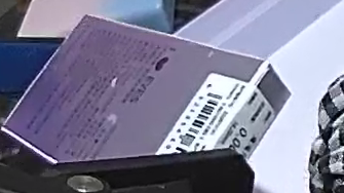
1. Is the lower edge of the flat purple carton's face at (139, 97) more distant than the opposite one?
No
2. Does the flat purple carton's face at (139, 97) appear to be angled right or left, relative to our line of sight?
Left
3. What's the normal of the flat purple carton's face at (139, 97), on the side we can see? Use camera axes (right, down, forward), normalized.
(-0.53, -0.57, -0.63)
